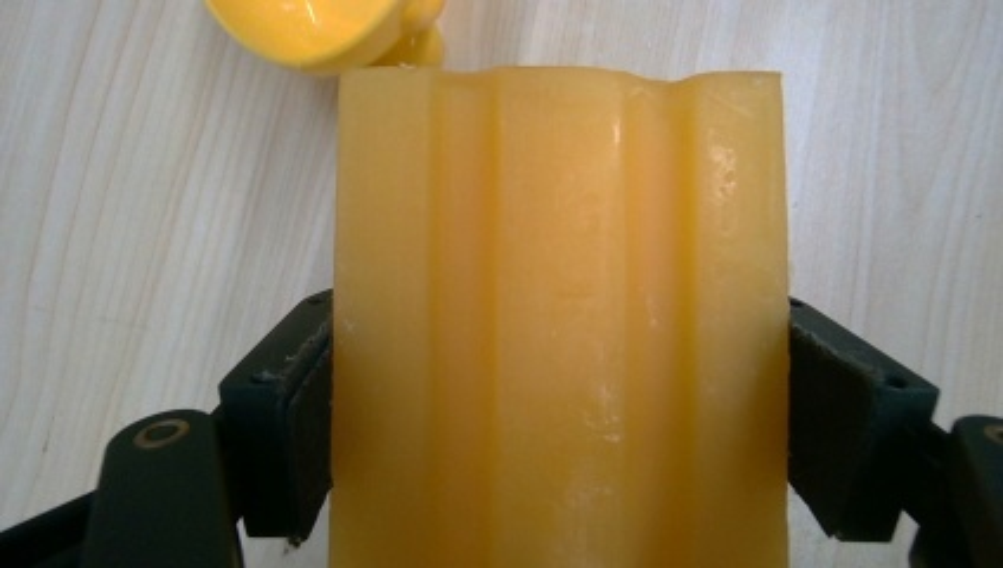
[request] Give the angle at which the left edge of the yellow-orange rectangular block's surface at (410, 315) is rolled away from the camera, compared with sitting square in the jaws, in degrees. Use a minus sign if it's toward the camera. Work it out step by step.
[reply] Normal (right, down, forward): (0.00, -0.02, -1.00)
Line between the fingertips: (1.00, 0.00, 0.00)
Result: 0
